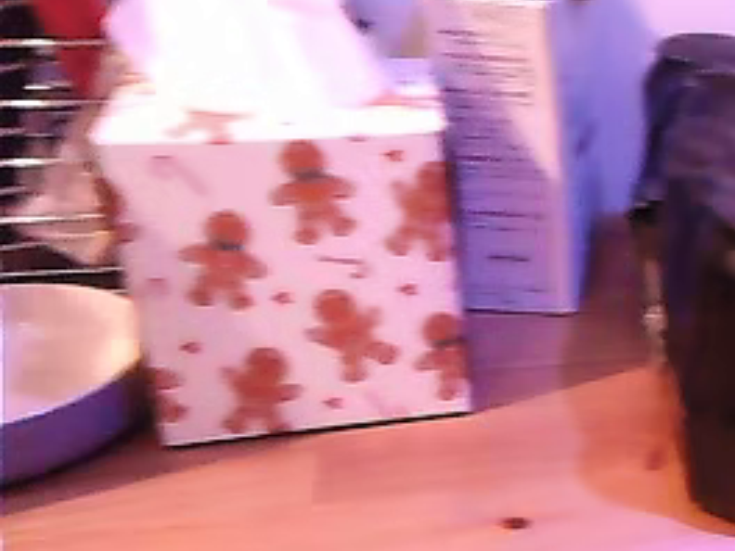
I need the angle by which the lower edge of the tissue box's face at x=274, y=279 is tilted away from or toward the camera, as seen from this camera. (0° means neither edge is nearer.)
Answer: 25° away
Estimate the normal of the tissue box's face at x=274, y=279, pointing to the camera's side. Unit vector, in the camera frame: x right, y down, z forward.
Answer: x=0.00, y=0.41, z=-0.91
